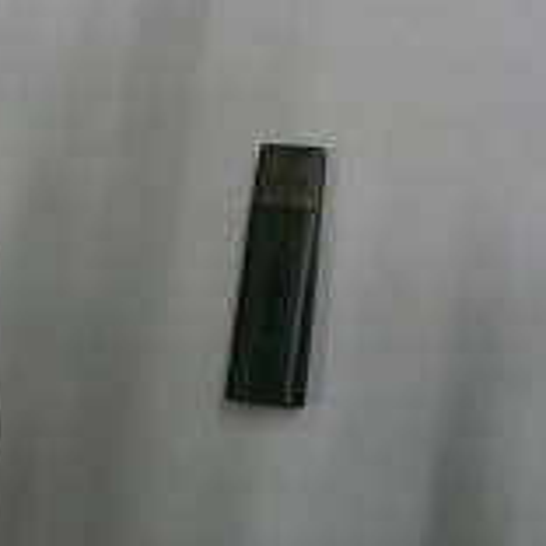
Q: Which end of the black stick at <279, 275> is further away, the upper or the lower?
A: Upper
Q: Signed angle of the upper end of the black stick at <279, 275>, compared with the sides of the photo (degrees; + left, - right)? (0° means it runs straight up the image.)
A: -7
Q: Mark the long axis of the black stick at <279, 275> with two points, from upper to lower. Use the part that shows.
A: <295, 145> and <263, 406>
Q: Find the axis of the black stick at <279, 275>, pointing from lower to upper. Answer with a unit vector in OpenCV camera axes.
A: [0.12, -0.98, 0.17]
